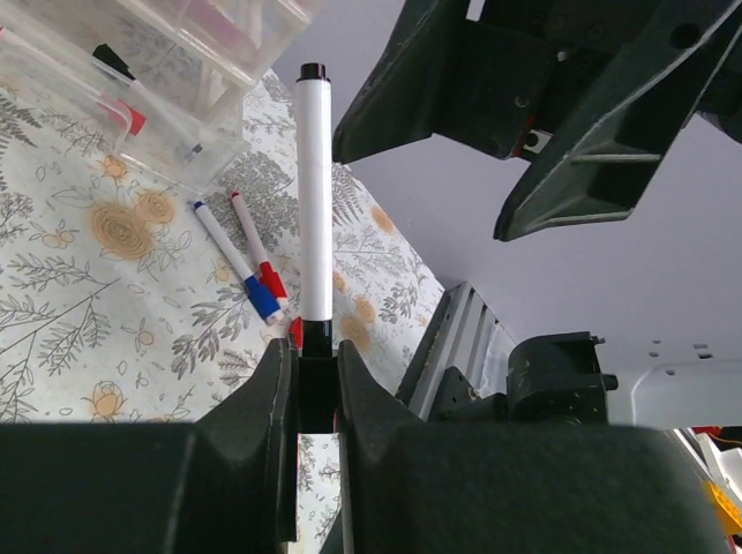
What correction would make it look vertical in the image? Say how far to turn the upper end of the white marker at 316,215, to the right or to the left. turn it 1° to the right
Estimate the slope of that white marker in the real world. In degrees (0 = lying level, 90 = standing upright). 32°
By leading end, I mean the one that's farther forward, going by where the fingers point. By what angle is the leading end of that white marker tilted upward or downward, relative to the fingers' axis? 44° upward
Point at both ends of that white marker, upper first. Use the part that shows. 314,63 and 318,357
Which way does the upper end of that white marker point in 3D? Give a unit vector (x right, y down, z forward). [0.00, -1.00, -0.05]
